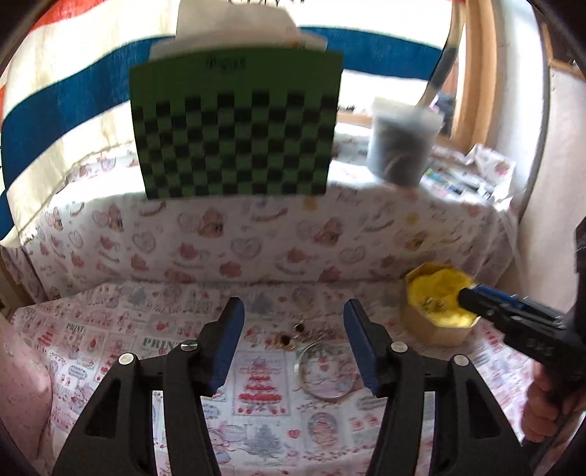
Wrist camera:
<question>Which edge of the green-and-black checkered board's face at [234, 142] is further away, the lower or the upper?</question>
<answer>lower</answer>
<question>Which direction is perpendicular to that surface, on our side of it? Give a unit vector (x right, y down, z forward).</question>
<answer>x=0.10, y=0.63, z=-0.77</answer>
